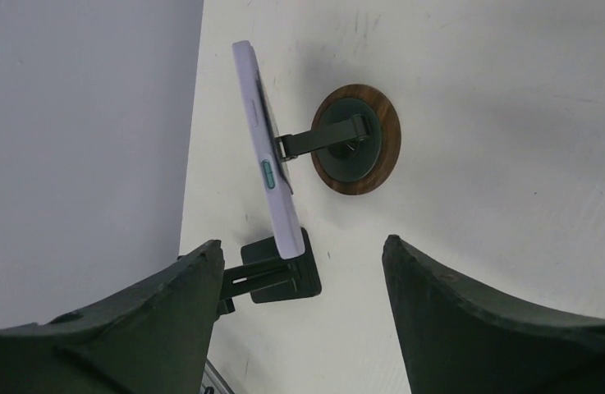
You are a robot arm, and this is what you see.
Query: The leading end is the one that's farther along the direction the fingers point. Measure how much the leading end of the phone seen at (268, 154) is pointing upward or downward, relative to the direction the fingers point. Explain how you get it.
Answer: Ends: upper (241, 41); lower (293, 257)
Axis, lower to upper (right, down, forward): [-0.24, -0.97, 0.05]
Fingers: [0.01, -0.77, 0.64]
Result: Upward by 37 degrees.
